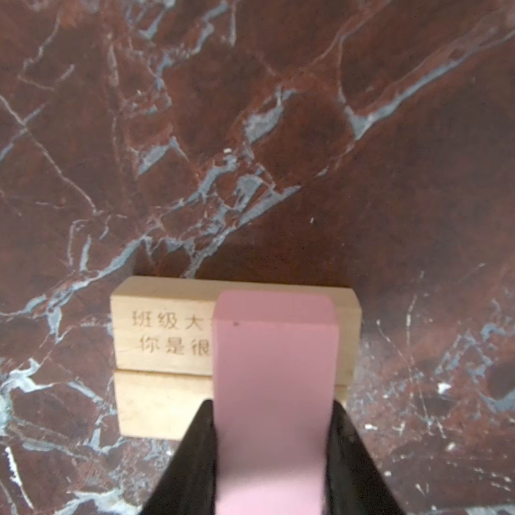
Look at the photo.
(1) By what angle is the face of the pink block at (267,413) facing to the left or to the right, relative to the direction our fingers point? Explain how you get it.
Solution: Normal (right, down, forward): [-0.08, 0.31, -0.95]
Fingers: [0.01, -0.52, 0.85]
Result: to the left by 4 degrees
